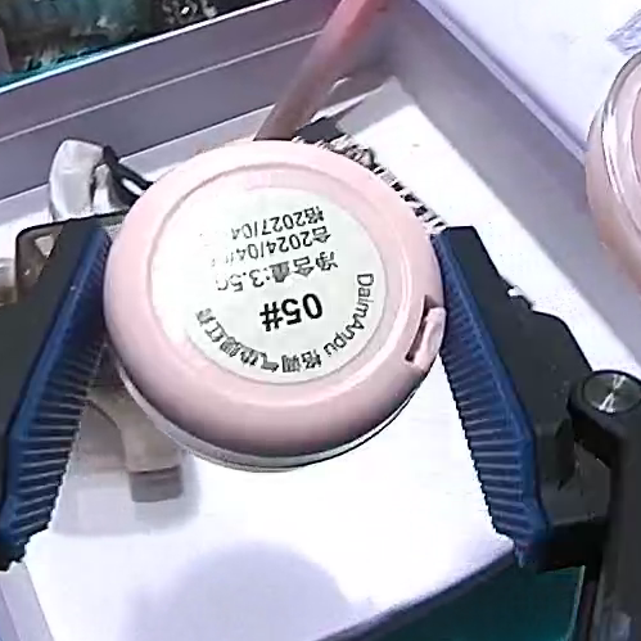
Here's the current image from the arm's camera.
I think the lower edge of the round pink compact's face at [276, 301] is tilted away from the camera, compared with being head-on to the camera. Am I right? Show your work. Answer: Normal (right, down, forward): [0.16, -0.31, -0.94]
Result: No
